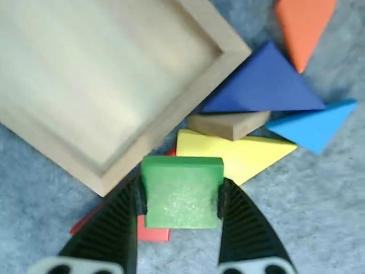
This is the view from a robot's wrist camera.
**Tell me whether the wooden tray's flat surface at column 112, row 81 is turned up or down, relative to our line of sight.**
down

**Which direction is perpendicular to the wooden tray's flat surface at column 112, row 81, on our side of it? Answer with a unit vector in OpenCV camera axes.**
x=-0.03, y=0.38, z=-0.93

